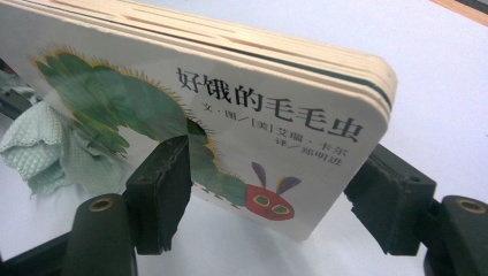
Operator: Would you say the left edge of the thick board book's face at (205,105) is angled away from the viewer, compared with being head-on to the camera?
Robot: Yes
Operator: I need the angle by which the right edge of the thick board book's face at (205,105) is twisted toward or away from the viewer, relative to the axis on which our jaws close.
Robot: Toward by 25°
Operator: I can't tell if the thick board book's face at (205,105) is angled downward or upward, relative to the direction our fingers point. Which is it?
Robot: Down
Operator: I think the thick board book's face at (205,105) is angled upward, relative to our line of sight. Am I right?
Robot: No
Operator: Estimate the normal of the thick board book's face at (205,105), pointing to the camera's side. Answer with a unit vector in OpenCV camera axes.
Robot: x=-0.42, y=0.74, z=-0.52
